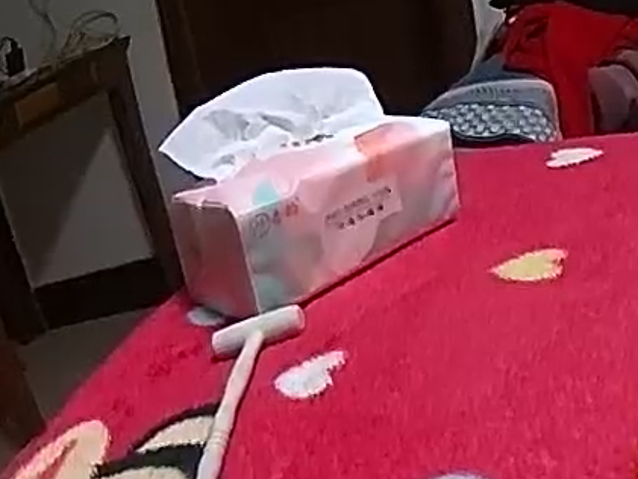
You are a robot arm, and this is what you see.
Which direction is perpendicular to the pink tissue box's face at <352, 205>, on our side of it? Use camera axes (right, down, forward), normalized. [0.52, 0.15, -0.84]
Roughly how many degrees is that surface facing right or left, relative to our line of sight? 34 degrees right.
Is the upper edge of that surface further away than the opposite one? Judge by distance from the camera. No.
